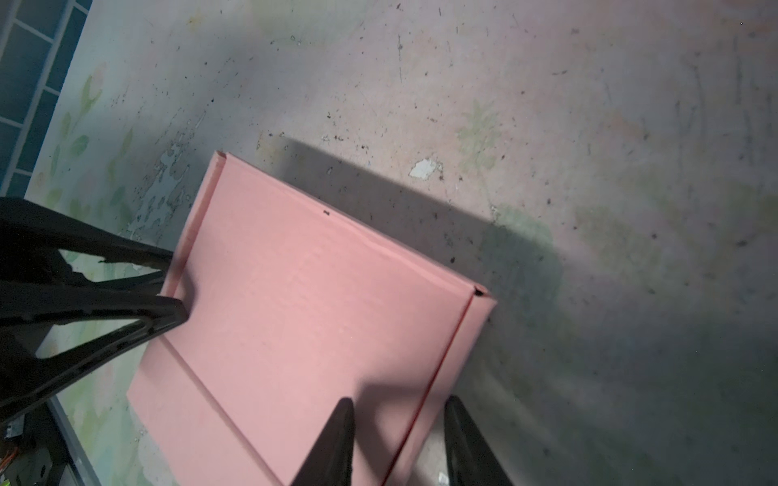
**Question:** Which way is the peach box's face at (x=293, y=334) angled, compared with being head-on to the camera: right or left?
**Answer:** Left.

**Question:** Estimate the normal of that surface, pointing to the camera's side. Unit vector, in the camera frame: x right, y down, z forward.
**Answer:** [-0.42, -0.17, -0.89]

